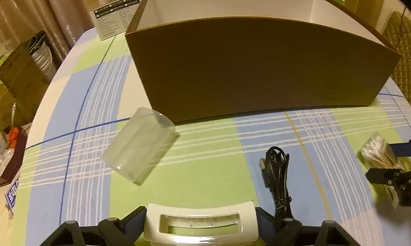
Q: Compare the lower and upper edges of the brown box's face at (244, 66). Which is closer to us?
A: Upper.
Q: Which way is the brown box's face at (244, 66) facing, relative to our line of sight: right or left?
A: Right.
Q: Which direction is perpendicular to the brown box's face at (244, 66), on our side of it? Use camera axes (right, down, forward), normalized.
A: (0.15, 0.77, -0.62)
